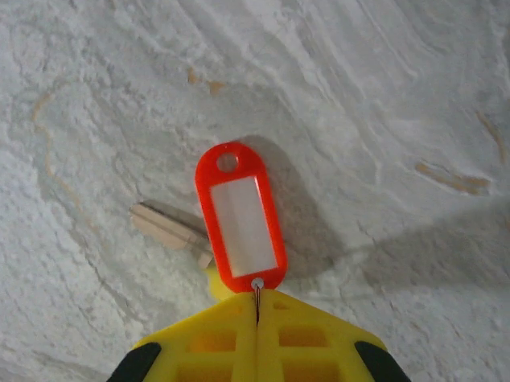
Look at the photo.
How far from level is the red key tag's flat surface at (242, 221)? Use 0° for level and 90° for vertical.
5°
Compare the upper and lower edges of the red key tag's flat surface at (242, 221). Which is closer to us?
the upper edge
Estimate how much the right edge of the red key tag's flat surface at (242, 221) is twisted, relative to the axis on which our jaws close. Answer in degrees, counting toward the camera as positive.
0
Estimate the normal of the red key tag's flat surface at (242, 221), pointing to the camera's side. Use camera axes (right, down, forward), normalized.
(0.01, 0.14, -0.99)
